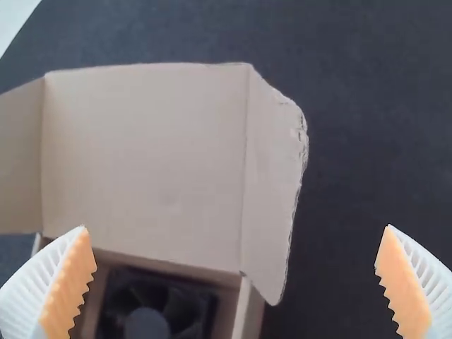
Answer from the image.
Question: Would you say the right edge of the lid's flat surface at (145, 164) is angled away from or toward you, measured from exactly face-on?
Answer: Toward

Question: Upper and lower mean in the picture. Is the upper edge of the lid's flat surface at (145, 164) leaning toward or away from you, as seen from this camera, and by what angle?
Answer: Toward by 3°

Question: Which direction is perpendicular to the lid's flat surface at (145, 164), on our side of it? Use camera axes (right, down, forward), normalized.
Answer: x=-0.24, y=0.06, z=-0.97

